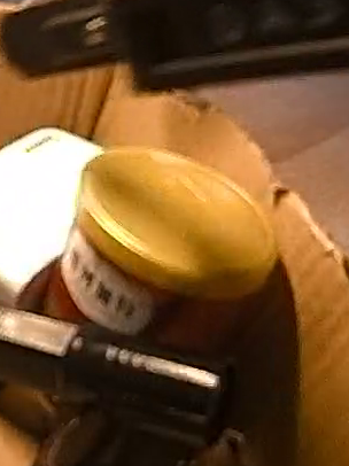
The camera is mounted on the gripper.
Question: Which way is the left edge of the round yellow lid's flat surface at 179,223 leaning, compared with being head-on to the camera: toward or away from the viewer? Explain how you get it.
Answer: Normal (right, down, forward): x=0.34, y=-0.77, z=-0.54
Result: toward the viewer

